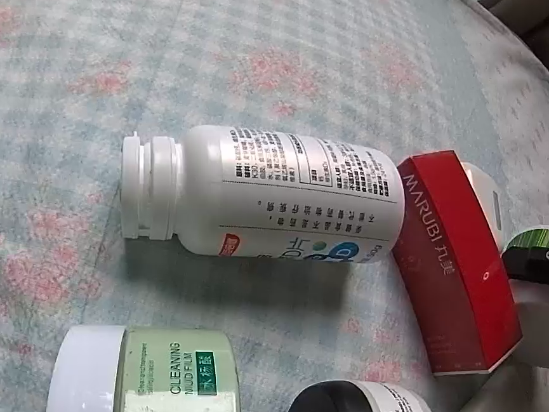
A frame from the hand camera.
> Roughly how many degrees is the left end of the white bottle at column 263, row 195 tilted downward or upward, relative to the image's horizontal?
upward by 5°
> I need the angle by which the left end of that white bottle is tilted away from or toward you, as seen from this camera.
toward me by 17°
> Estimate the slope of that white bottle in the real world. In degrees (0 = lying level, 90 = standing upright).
6°
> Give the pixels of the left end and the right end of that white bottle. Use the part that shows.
column 121, row 190 and column 403, row 212
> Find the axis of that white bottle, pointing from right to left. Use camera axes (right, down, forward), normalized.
(-0.96, -0.06, -0.28)
